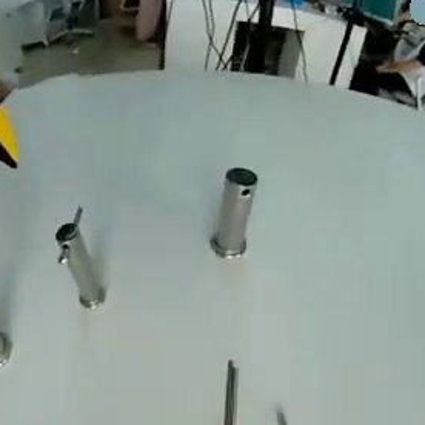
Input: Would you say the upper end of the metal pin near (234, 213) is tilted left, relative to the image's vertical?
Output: no
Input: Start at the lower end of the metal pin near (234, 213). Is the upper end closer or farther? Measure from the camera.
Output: closer
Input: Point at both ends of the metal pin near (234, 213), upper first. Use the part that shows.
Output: (243, 168) and (225, 258)
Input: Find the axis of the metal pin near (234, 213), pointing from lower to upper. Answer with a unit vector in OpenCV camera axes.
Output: [0.10, -0.74, -0.67]
